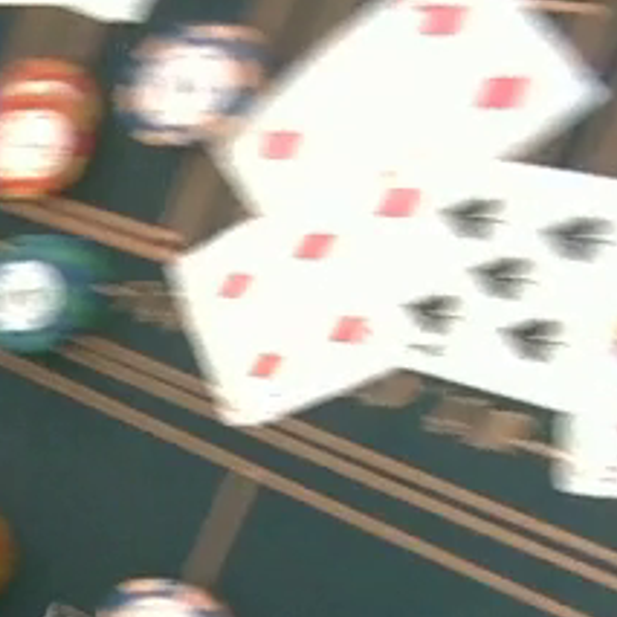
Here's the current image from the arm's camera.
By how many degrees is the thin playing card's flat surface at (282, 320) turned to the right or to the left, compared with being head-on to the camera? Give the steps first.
Normal (right, down, forward): [-0.35, -0.13, -0.93]
Result: 22° to the left

